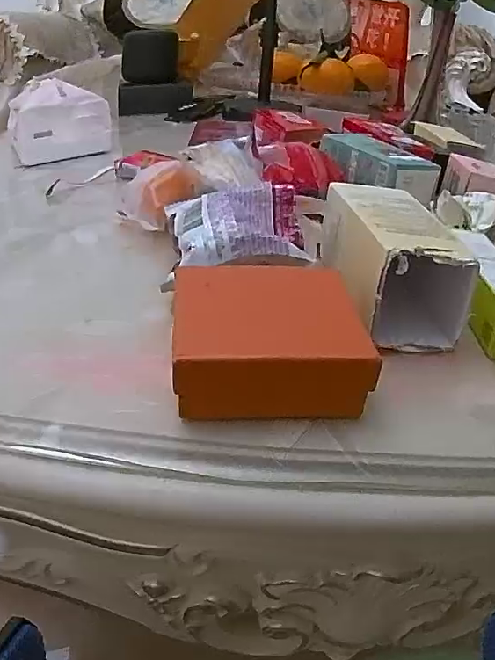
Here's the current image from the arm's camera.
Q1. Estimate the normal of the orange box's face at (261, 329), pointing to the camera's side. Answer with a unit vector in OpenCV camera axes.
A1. (0.06, -0.82, -0.57)

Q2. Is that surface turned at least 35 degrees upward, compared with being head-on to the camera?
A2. Yes.

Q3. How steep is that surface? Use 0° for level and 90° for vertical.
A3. 2 degrees.

